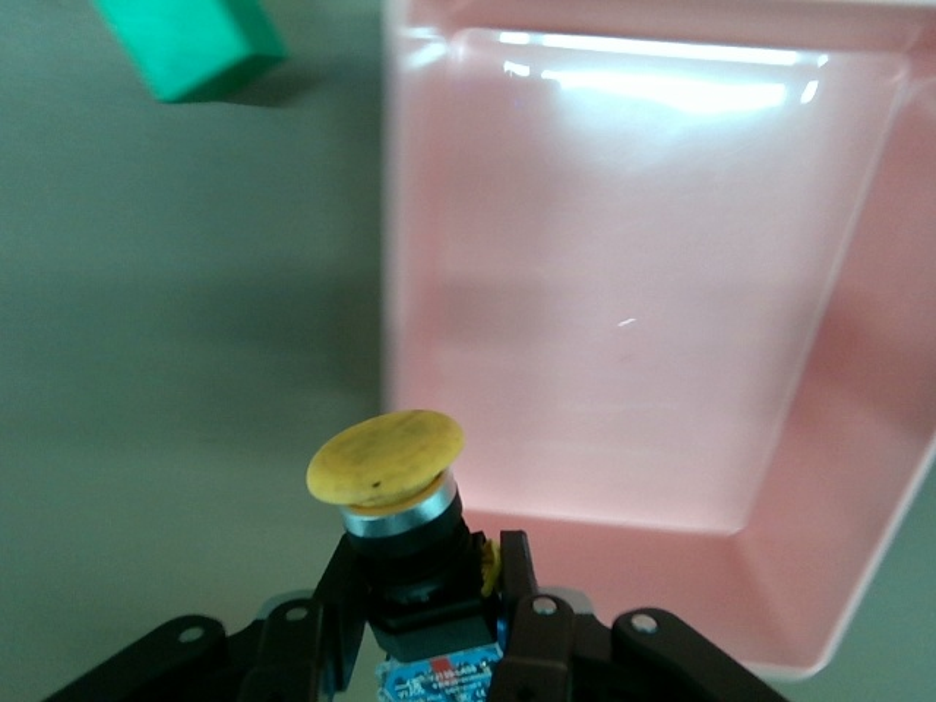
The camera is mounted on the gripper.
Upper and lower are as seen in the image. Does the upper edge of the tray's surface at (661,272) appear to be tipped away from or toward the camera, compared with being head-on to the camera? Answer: Toward.
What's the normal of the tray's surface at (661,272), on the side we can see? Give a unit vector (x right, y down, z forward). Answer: (-0.08, 0.44, -0.90)
